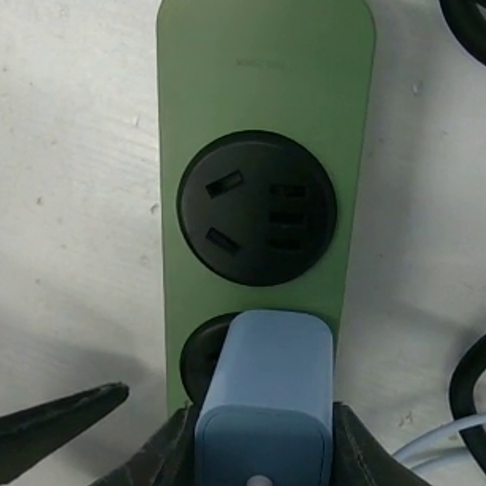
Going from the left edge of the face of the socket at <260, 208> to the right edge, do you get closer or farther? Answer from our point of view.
closer
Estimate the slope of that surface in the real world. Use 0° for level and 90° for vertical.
14 degrees
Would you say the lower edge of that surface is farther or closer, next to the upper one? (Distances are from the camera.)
farther
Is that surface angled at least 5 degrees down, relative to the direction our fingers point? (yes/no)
no
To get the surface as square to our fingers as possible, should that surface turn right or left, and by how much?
turn it 8 degrees right
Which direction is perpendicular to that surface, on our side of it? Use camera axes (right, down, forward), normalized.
(-0.16, 0.31, -0.94)
